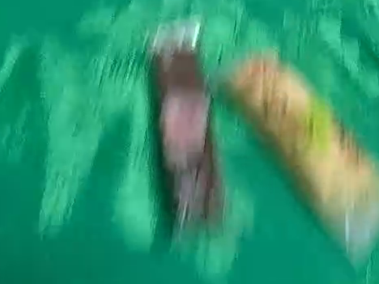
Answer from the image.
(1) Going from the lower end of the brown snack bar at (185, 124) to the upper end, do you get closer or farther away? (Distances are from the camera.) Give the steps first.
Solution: Ends: upper (171, 24); lower (196, 225)
Axis, lower to upper (right, down, forward): x=-0.10, y=-0.81, z=0.58
Result: Farther away.
